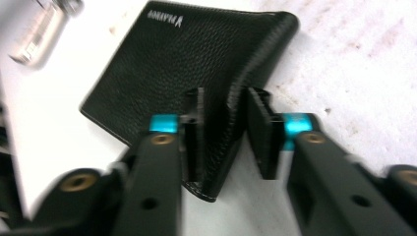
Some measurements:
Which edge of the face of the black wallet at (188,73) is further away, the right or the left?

left

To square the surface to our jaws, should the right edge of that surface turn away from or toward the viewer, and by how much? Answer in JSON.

{"turn": "away", "degrees": 24}

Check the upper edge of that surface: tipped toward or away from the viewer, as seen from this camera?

away

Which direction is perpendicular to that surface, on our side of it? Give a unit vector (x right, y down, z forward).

x=-0.40, y=-0.25, z=-0.88

